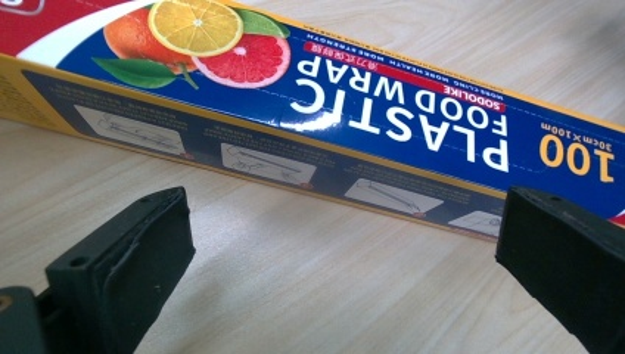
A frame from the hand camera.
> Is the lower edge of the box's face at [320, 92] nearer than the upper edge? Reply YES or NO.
YES
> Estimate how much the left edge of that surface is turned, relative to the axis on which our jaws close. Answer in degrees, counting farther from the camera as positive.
-12
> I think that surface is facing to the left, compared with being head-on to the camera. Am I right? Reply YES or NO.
NO
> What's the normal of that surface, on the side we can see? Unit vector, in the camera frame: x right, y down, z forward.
(0.21, -0.35, -0.91)
